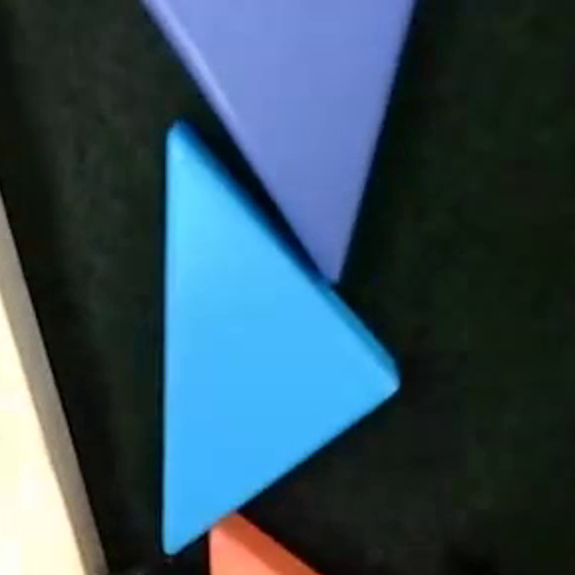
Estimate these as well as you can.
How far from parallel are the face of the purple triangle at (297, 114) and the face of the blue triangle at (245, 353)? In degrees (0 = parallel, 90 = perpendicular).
5 degrees
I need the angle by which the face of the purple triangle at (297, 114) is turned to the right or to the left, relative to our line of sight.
3 degrees right
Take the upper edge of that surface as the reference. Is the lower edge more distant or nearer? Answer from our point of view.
more distant
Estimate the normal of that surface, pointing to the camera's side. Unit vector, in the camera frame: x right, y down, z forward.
x=0.05, y=0.37, z=-0.93
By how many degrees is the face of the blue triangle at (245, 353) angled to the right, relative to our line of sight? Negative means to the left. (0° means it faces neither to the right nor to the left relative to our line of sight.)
-5
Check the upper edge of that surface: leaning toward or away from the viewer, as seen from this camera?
toward
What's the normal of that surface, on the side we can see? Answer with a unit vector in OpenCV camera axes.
x=-0.04, y=0.35, z=-0.93
